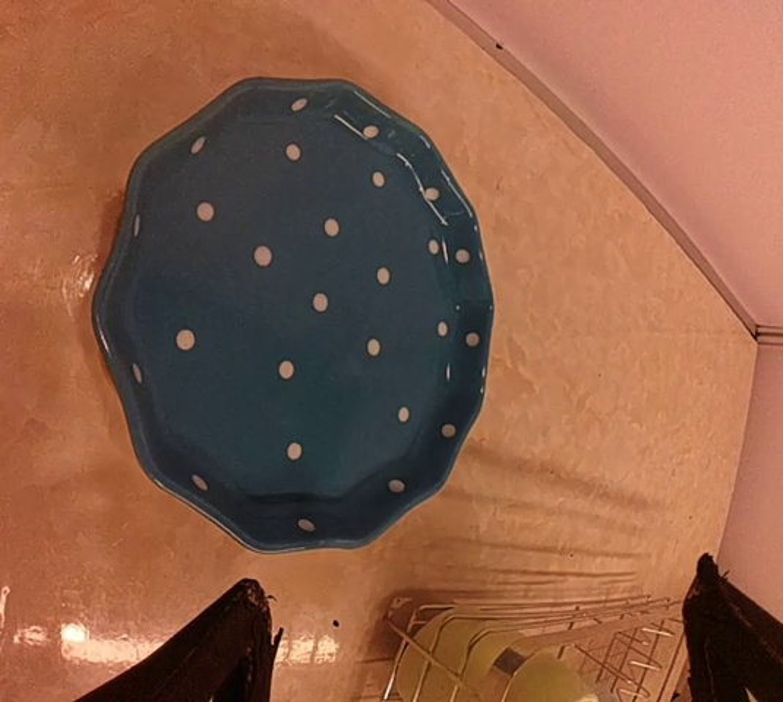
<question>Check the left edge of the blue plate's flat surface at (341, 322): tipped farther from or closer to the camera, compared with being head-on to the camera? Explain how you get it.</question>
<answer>Normal (right, down, forward): [0.63, 0.03, -0.77]
Result: Closer.</answer>
